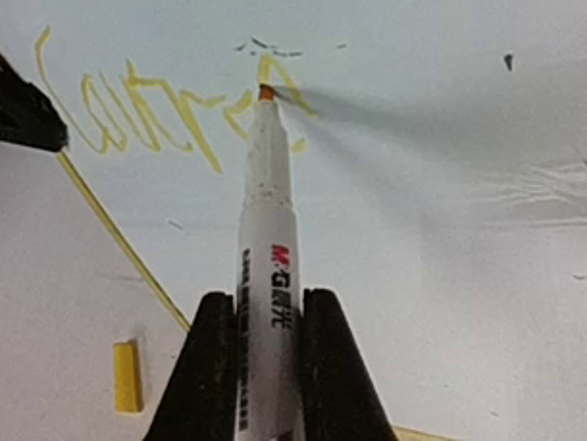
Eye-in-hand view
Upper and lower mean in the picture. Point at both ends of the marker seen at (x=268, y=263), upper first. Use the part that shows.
(x=265, y=85) and (x=271, y=440)
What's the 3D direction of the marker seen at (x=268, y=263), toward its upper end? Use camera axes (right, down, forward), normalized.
(-0.04, -0.69, 0.72)
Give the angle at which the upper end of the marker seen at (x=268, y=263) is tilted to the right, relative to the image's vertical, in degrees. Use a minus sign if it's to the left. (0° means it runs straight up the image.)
-1
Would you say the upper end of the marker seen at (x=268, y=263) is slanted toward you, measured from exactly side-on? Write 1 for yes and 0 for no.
0
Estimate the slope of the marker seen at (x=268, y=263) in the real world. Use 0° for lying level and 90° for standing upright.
19 deg
